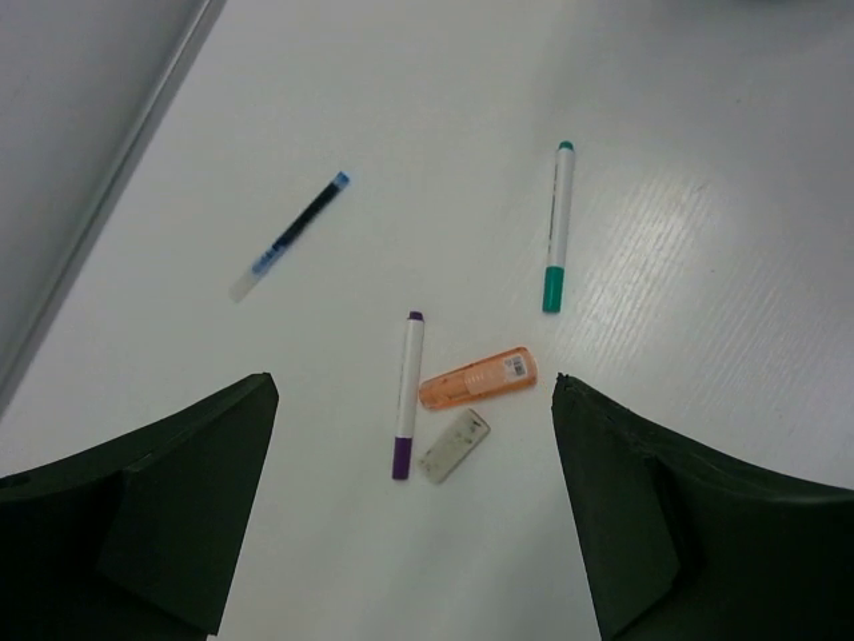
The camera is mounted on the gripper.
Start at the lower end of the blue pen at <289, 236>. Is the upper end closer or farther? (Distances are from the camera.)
closer

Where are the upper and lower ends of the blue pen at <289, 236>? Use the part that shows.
<345, 175> and <231, 299>

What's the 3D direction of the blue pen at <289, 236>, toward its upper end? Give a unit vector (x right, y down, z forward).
x=0.70, y=-0.70, z=-0.14

